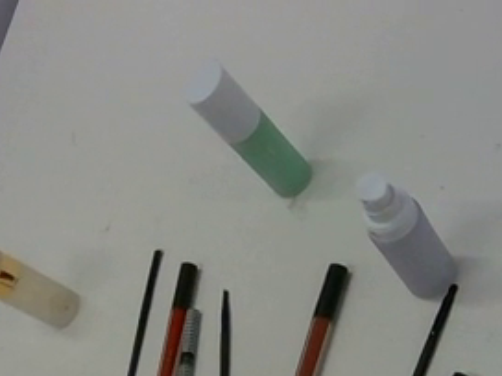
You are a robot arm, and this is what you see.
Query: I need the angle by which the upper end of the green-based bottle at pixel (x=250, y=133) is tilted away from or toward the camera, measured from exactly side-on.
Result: toward by 41°
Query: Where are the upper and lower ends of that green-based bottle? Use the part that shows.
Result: (x=195, y=74) and (x=302, y=190)
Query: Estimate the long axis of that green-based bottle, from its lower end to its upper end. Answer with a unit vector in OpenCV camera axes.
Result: (-0.53, -0.50, -0.69)
